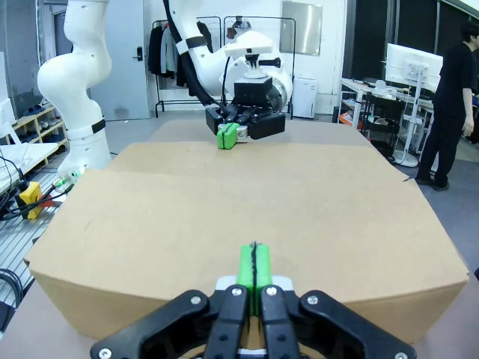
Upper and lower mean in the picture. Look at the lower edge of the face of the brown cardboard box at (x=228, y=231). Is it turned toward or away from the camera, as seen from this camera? Toward
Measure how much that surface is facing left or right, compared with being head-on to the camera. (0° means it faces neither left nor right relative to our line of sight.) Left by 2°
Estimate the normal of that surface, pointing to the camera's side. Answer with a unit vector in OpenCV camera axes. x=0.01, y=-0.85, z=-0.52
